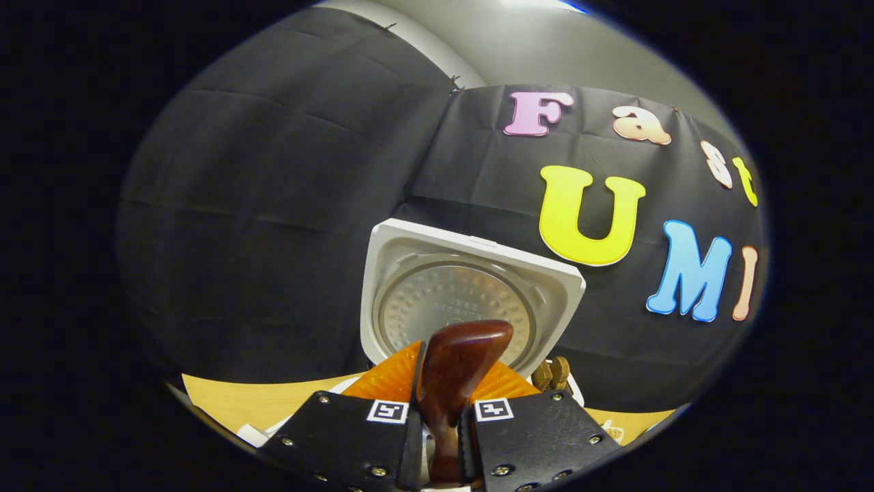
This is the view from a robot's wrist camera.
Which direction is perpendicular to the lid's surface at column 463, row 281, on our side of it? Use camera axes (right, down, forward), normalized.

x=-0.20, y=0.13, z=-0.97

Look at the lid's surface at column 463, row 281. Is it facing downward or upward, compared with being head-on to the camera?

Downward

